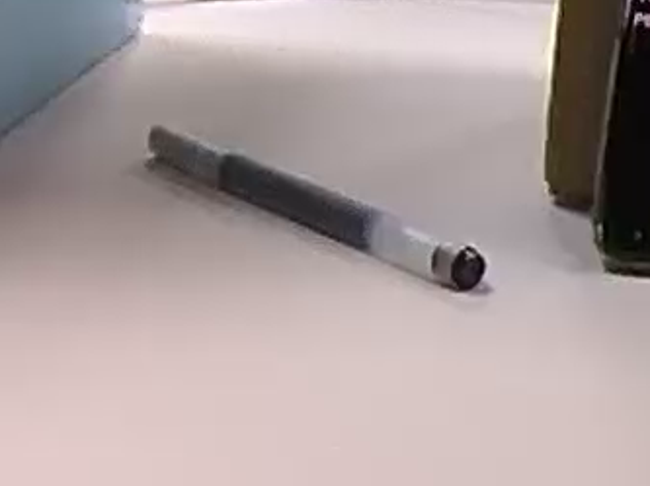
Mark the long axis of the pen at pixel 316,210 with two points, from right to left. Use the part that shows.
489,280 and 146,140
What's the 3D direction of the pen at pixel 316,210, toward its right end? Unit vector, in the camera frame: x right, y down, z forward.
[0.64, 0.26, -0.72]
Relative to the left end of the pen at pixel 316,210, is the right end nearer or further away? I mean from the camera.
nearer
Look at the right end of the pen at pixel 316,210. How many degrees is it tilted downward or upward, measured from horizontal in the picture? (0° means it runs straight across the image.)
22 degrees down
